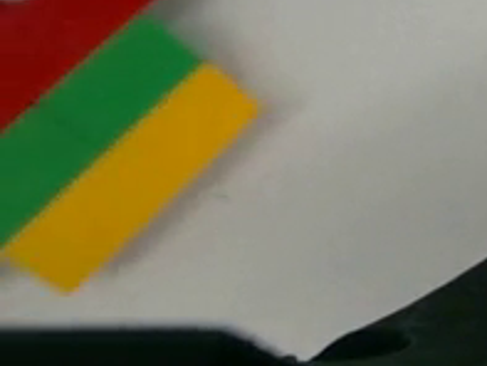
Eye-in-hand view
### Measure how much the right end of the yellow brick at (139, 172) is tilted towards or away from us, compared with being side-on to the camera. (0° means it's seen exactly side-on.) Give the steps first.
Ends: right (235, 83); left (32, 271)
Axis, left to right (right, down, forward): x=0.67, y=-0.74, z=-0.04
Result: 5° towards us

